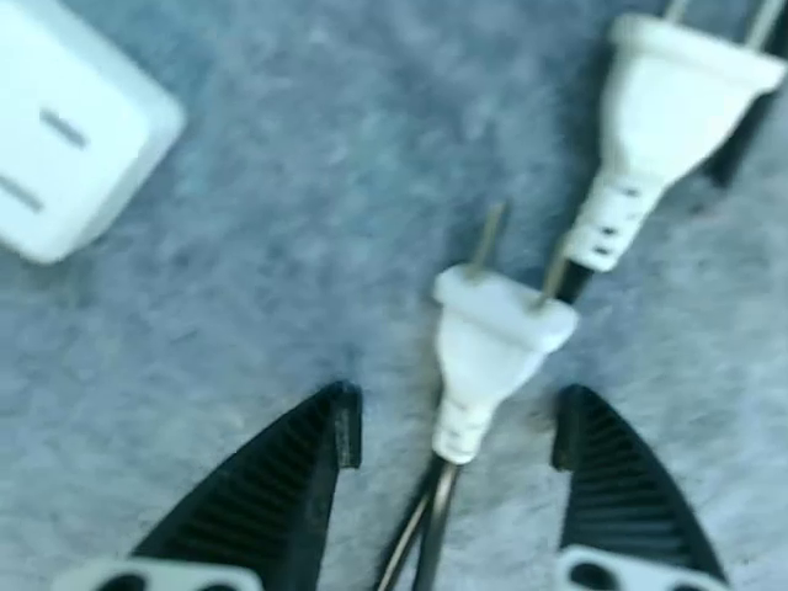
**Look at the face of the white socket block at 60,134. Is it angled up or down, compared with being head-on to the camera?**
Down

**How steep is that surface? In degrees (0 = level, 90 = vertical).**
4 deg

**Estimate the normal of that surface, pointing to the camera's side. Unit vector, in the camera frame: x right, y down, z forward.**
x=0.04, y=0.42, z=-0.91

